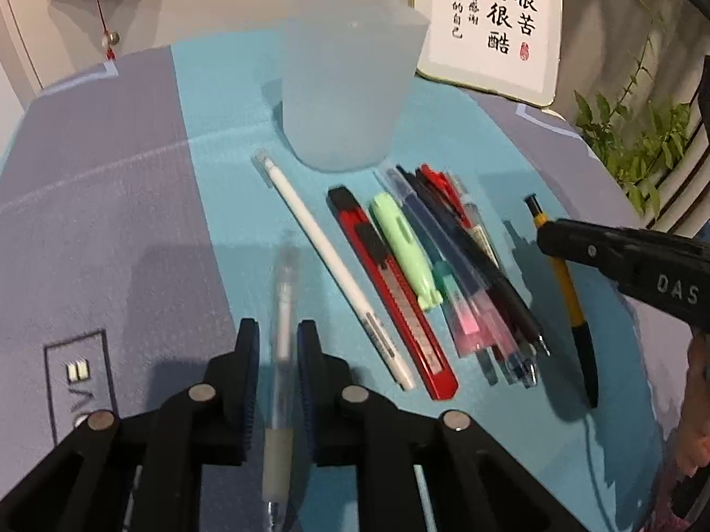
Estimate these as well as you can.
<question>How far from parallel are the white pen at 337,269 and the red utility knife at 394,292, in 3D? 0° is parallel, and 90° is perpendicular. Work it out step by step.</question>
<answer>Ends: upper 258,150; lower 411,389
Axis, lower to upper (right, down, forward): [-0.53, -0.79, 0.30]
Other ends: upper 332,187; lower 449,399
Other axis, lower to upper: [-0.46, -0.83, 0.31]
Result: 5 degrees</answer>
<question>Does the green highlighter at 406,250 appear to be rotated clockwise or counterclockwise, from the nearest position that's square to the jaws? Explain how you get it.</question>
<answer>Ends: upper 376,195; lower 434,307
Axis, lower to upper (right, down, forward): [-0.38, -0.86, 0.35]
Fingers: [-0.22, -0.32, 0.92]
Result: counterclockwise</answer>
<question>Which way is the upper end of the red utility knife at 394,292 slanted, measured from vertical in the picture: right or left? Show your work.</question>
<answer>Ends: upper 332,187; lower 449,399
Result: left</answer>
